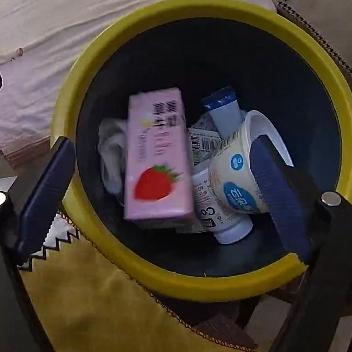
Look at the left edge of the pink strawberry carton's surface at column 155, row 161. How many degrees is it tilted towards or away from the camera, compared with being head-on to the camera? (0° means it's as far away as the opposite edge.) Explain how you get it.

Normal (right, down, forward): x=0.12, y=-0.20, z=-0.97
Result: 3 degrees towards the camera.

